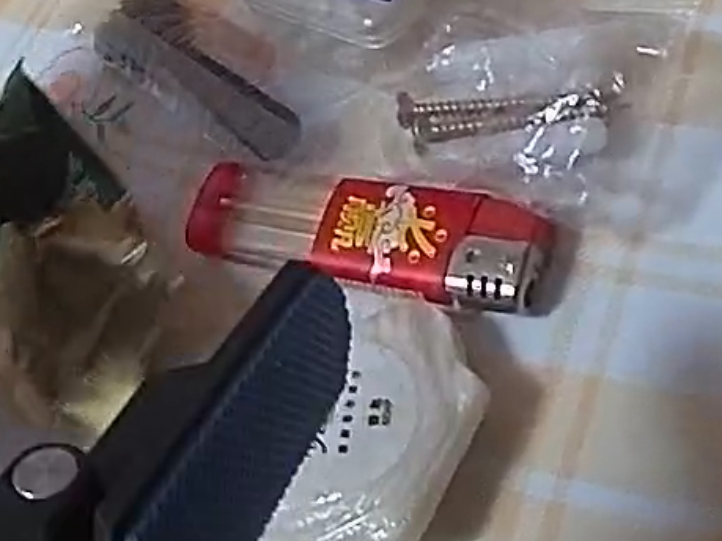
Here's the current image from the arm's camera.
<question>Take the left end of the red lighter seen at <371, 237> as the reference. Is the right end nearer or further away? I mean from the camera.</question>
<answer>Nearer</answer>
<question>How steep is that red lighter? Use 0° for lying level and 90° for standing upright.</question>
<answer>4 degrees</answer>
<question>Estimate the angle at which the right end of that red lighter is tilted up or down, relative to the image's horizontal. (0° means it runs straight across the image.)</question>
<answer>8 degrees down</answer>
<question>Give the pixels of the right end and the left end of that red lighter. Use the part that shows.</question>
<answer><559, 261> and <187, 205></answer>
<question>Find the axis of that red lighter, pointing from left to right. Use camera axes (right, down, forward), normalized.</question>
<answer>x=0.79, y=0.12, z=-0.60</answer>
